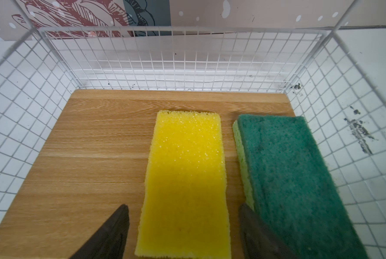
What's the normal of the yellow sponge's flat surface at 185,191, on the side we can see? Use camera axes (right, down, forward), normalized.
x=0.06, y=-0.50, z=-0.86
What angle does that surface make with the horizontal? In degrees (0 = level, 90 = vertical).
1°
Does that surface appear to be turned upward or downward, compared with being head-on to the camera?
up
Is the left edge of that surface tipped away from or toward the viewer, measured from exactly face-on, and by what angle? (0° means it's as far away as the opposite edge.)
1° toward
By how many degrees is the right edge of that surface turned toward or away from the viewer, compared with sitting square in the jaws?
0°
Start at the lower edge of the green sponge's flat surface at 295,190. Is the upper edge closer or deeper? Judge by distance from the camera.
deeper
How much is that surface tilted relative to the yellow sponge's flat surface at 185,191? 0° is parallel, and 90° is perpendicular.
1°
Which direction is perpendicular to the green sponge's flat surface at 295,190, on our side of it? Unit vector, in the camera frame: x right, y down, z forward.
x=0.06, y=-0.52, z=-0.85
